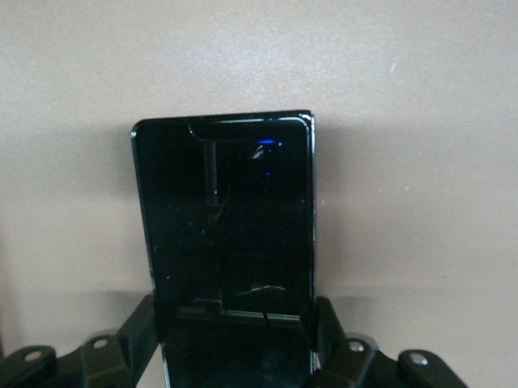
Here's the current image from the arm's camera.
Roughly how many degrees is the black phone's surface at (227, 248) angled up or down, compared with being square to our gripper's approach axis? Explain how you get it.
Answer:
Normal (right, down, forward): [-0.11, 0.23, -0.97]
Fingers: [0.00, -0.11, 0.99]
Result: Down by 7°.
